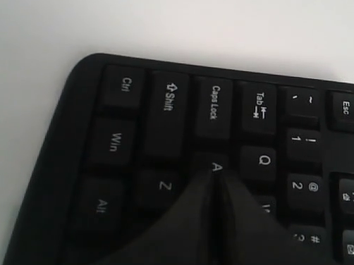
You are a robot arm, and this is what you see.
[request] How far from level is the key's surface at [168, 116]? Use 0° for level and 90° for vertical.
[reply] 2°
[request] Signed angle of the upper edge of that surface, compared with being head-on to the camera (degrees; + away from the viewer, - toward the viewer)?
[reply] 22
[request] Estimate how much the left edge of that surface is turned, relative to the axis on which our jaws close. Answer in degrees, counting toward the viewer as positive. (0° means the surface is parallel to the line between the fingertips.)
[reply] 5
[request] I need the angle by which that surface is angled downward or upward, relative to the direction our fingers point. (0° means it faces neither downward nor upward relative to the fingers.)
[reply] upward by 43°
